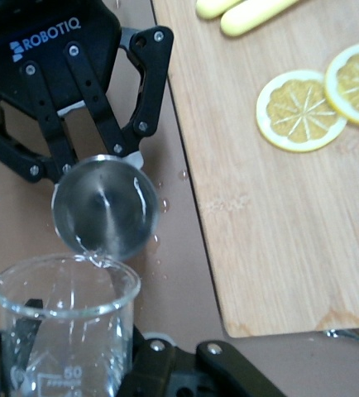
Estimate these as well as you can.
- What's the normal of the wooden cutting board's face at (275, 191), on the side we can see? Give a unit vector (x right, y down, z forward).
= (-0.04, -0.13, -0.99)
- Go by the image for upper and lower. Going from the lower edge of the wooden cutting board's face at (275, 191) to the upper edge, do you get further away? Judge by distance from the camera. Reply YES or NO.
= YES
